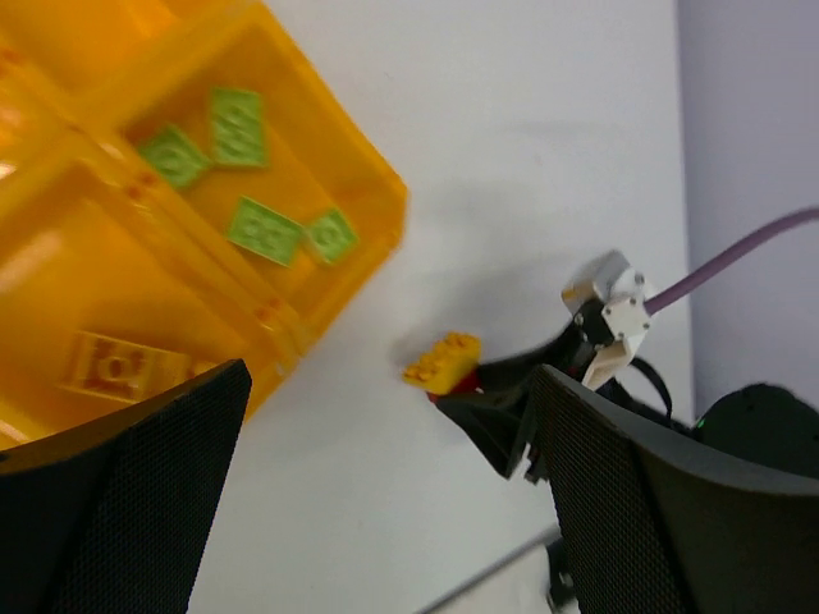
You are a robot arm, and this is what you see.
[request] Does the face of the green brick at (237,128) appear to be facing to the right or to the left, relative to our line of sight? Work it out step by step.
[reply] Normal (right, down, forward): (0.54, 0.15, -0.83)
Result: Right.
